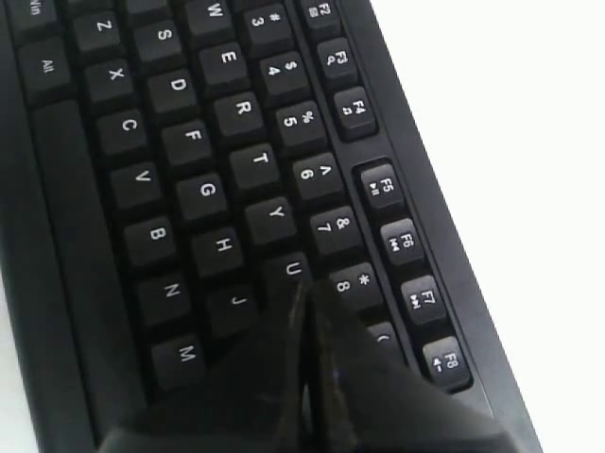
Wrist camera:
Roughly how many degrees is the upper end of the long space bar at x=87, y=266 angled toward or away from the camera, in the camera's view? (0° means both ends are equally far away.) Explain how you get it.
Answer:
Ends: upper x=49, y=103; lower x=124, y=431
Axis, lower to upper (right, down, forward): x=-0.31, y=-0.94, z=0.15
Result: away from the camera by 12 degrees
